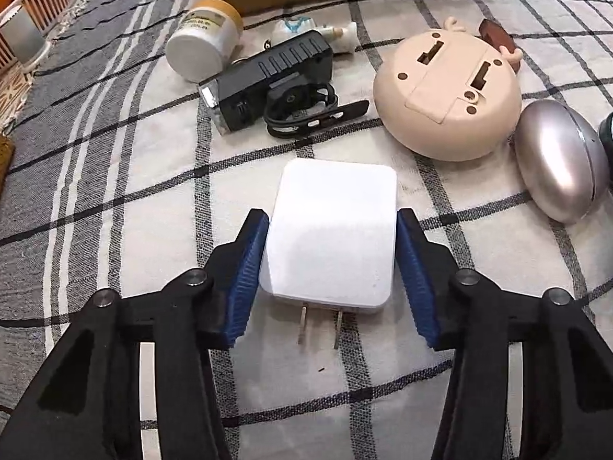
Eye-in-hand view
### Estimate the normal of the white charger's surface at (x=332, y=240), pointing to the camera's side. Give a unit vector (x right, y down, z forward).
[-0.08, -0.32, -0.94]

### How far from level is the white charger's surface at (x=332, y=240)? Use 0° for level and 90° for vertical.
3°

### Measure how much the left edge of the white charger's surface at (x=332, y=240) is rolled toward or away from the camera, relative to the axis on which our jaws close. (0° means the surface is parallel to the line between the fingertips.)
2° away

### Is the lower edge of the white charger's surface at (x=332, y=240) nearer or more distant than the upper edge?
nearer

